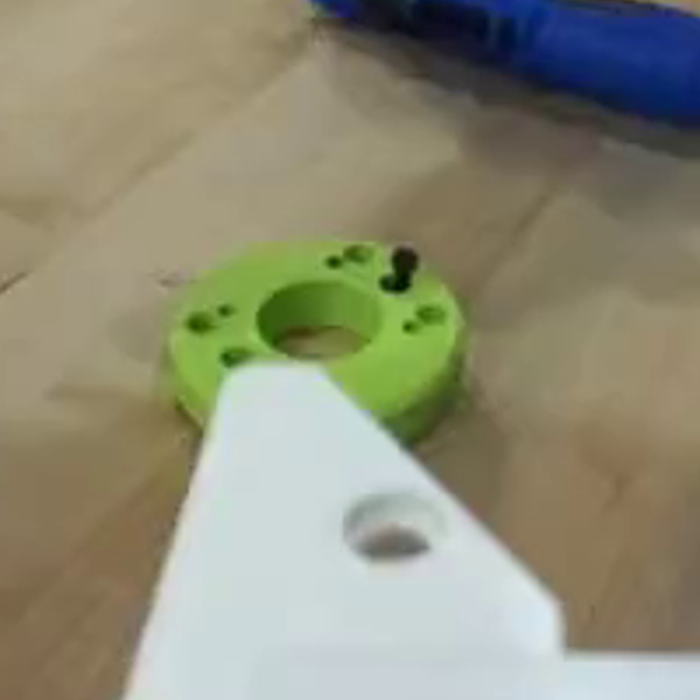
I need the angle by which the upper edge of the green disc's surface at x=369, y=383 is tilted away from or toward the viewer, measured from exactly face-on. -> away from the viewer by 47 degrees
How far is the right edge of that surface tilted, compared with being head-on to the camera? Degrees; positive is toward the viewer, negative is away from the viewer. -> 2
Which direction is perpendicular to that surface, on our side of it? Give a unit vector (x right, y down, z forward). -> x=-0.03, y=-0.75, z=-0.67
